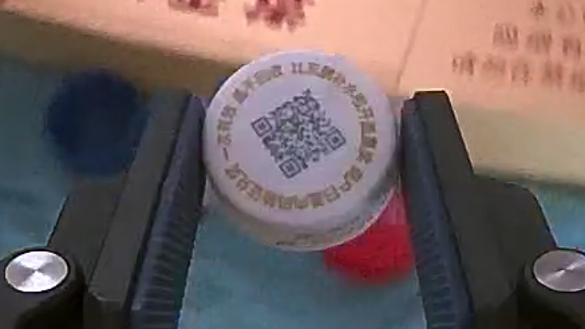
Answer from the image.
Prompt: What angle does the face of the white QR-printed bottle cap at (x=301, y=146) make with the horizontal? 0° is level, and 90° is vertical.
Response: 16°

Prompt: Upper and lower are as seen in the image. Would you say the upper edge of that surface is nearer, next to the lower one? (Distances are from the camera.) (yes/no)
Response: No

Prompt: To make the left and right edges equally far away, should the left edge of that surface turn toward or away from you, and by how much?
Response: Turn it toward me by 6°

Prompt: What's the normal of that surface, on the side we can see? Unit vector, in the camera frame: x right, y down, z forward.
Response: [-0.11, -0.24, -0.96]

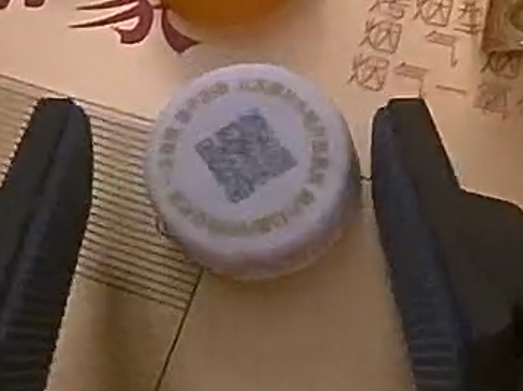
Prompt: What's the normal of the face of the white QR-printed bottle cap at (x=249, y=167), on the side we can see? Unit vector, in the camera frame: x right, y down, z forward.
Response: [-0.18, -0.22, -0.96]

